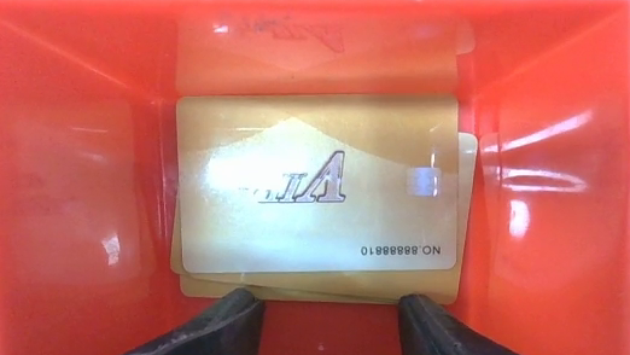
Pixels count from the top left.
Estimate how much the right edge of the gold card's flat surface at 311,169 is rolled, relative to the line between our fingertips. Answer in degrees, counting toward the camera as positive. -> 0
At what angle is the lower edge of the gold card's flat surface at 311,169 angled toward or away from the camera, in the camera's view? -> Toward by 3 deg
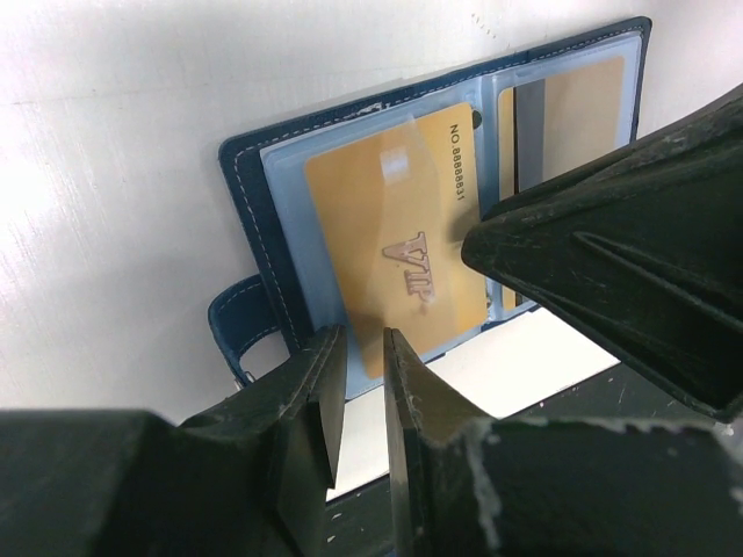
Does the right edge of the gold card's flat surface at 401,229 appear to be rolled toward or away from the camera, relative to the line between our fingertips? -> Away
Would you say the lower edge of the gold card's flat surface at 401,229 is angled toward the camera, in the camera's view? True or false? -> False
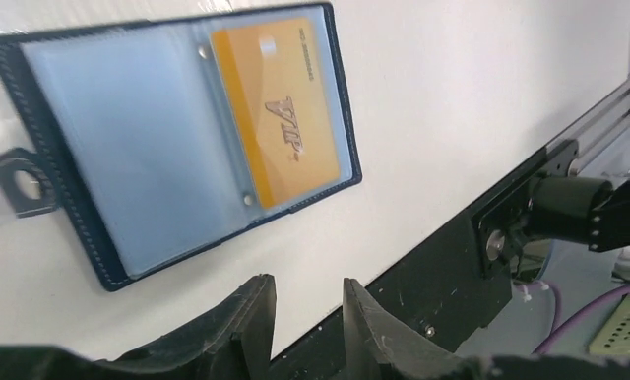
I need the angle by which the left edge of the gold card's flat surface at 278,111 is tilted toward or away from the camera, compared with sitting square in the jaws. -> Toward by 37 deg
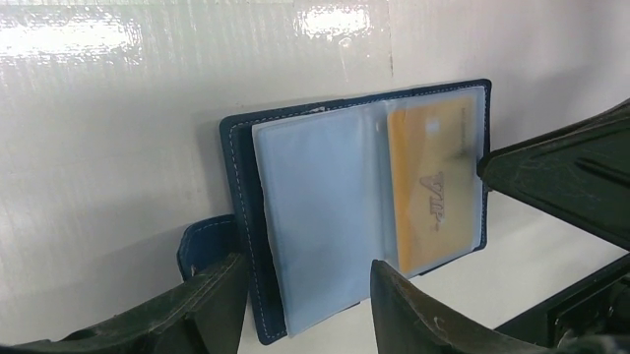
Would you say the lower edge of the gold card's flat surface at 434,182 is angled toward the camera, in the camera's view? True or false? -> False
